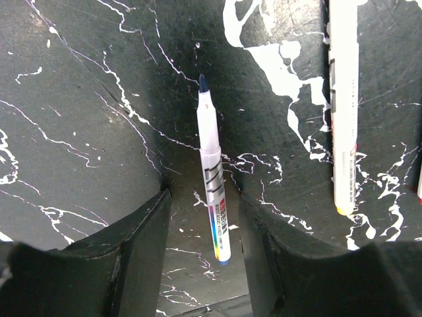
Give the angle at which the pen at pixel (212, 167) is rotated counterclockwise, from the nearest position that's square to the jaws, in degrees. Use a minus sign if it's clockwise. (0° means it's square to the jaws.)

7

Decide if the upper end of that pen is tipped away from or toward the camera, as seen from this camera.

Toward

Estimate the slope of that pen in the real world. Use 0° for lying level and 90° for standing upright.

4 degrees

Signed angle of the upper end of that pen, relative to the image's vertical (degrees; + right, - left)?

-7

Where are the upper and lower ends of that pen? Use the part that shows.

(200, 74) and (224, 262)

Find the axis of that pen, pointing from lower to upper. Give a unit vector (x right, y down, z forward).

(-0.10, -0.81, -0.58)

